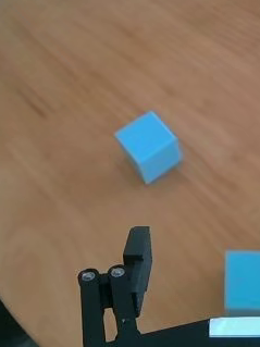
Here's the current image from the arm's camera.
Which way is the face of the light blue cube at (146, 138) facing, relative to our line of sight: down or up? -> Up
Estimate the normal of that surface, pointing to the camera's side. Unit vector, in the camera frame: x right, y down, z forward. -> [-0.22, -0.44, -0.87]
